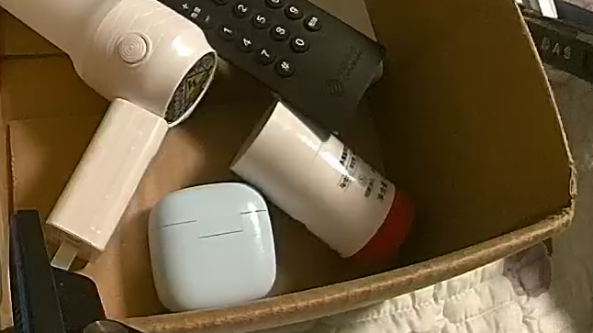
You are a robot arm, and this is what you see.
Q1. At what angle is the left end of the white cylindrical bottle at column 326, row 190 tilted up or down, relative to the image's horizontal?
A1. Up by 37 deg.

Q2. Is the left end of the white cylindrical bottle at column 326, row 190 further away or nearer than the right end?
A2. Nearer.

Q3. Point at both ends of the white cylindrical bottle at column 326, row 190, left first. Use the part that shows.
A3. column 250, row 135 and column 399, row 247

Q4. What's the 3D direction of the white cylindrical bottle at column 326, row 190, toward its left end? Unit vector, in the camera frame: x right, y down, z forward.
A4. x=-0.82, y=-0.57, z=-0.08

